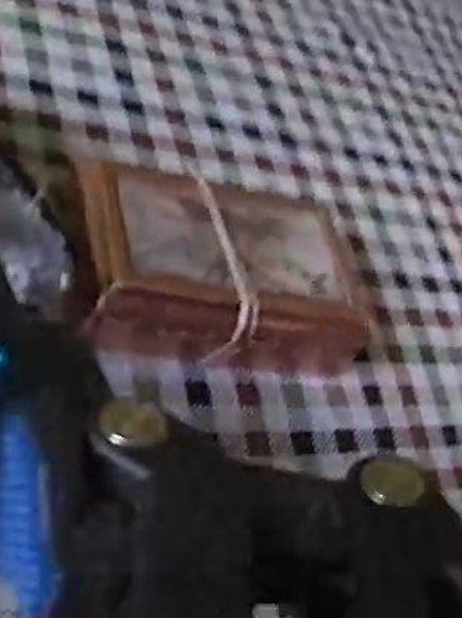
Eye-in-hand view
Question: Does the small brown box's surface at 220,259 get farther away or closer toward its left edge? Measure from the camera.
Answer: closer

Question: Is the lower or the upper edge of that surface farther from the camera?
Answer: the upper edge

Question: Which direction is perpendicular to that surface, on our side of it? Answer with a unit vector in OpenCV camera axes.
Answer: [0.52, -0.57, -0.64]

